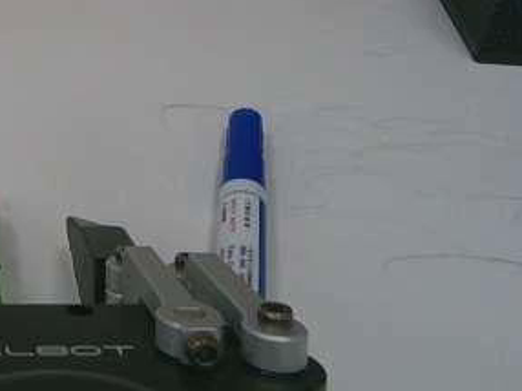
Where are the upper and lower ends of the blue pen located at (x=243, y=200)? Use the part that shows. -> (x=243, y=108) and (x=242, y=294)
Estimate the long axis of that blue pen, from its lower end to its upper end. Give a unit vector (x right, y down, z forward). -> (0.00, -0.69, 0.73)
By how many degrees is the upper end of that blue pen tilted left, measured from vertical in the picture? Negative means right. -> 0
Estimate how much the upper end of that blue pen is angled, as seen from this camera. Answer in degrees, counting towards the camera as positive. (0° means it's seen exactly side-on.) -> -47
